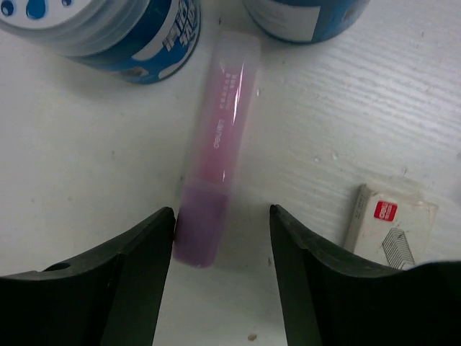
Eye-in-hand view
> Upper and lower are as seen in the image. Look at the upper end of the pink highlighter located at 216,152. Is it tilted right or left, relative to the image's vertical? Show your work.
Ends: upper 241,33; lower 193,266
Result: right
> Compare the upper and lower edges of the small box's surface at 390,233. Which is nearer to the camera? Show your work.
Normal (right, down, forward): x=-0.16, y=0.12, z=-0.98
Result: upper
